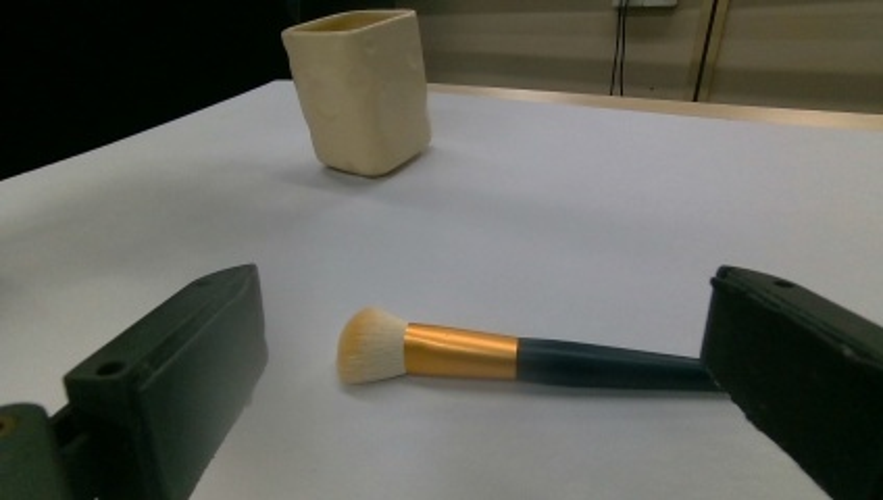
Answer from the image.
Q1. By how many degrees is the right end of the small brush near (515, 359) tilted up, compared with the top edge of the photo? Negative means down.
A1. -6

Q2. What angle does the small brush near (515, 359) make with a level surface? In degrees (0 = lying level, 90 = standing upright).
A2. 4°.

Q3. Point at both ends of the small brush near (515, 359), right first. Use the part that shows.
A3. (717, 379) and (339, 341)

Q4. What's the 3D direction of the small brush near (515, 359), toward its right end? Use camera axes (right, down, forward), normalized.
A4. (0.99, 0.06, -0.16)

